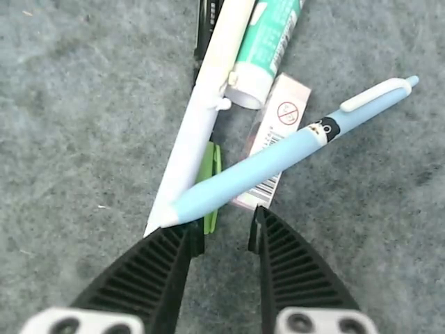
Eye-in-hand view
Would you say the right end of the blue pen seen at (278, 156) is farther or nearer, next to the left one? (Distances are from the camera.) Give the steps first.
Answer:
Ends: right (417, 76); left (158, 226)
Axis, left to right (right, down, forward): x=0.85, y=-0.47, z=0.25
Result: Farther.
